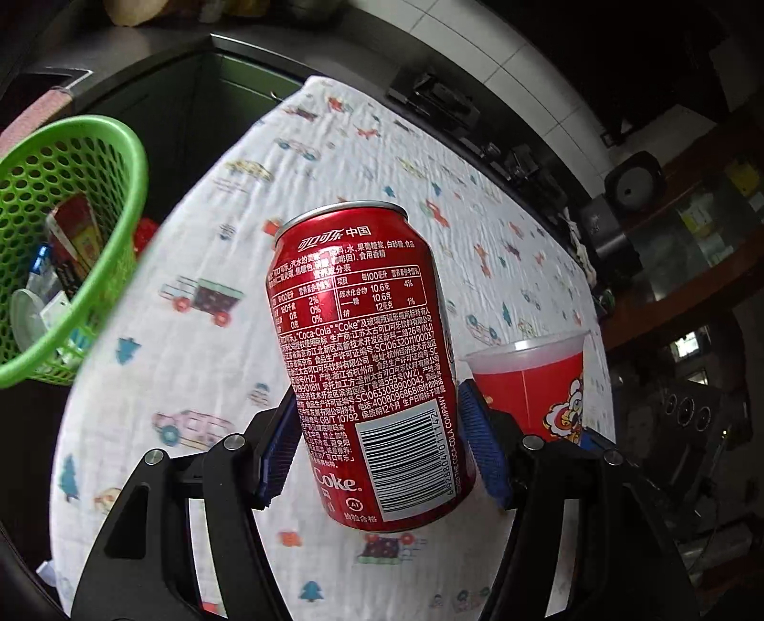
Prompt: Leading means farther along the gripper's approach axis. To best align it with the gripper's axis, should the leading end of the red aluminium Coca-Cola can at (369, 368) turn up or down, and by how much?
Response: Turn it down by 70°.

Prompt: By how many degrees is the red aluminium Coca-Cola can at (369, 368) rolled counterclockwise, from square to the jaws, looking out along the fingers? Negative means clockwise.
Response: 10

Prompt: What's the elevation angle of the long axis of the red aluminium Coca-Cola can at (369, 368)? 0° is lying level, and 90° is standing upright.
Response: 15°.

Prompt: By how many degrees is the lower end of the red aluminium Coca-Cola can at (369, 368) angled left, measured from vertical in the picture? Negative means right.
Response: -9

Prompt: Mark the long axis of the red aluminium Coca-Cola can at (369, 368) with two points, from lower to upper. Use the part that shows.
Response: (398, 532) and (345, 202)

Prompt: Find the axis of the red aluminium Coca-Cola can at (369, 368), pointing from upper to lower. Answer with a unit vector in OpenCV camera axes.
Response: x=0.15, y=0.99, z=-0.07

